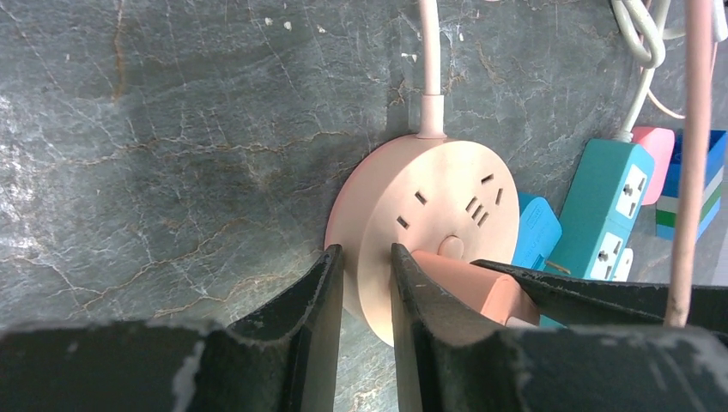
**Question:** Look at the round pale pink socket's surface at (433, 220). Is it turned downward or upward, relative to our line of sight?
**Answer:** downward

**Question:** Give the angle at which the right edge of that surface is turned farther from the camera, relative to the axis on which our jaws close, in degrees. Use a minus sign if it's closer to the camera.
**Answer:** 33

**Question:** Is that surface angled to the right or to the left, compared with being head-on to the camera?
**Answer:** to the right

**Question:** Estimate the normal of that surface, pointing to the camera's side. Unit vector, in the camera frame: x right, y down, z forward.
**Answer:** (0.54, 0.23, -0.81)

